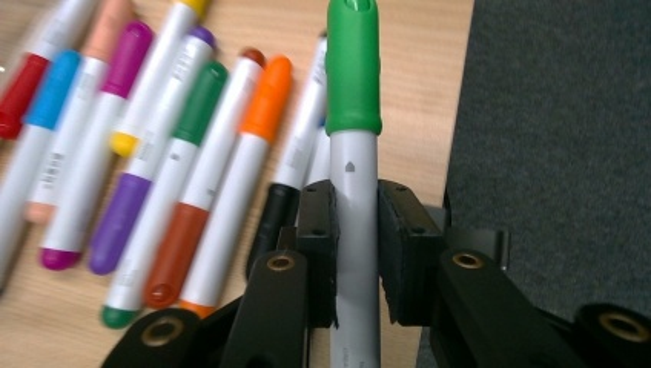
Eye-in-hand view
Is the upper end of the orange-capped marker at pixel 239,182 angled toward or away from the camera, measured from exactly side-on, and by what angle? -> away from the camera by 11 deg
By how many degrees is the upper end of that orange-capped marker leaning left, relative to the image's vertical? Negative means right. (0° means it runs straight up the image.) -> -20
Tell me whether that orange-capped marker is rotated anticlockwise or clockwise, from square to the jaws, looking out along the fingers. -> clockwise
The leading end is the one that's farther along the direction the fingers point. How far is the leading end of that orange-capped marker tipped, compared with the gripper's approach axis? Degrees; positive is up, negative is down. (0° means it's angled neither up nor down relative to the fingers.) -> 58
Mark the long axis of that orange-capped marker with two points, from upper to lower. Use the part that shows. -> 284,57 and 193,314
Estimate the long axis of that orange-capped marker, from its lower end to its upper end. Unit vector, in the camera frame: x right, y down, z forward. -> (0.27, -0.93, 0.23)
